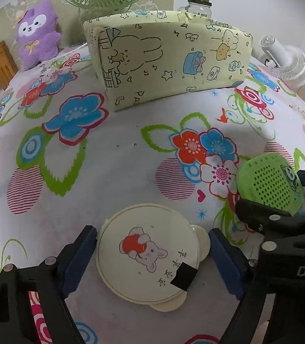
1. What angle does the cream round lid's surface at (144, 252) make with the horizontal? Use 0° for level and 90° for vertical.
1 degree
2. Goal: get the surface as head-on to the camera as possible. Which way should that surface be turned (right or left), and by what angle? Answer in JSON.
{"turn": "right", "degrees": 2}
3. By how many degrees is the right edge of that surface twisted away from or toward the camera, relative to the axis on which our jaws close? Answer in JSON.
{"direction": "toward", "degrees": 1}
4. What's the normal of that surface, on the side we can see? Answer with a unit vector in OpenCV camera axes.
x=0.01, y=-0.48, z=-0.88
